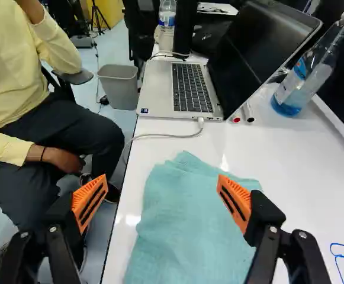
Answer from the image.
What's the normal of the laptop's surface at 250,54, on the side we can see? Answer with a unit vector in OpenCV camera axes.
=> x=-0.91, y=-0.25, z=-0.34
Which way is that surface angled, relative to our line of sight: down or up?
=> up
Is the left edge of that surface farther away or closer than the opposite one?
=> farther away
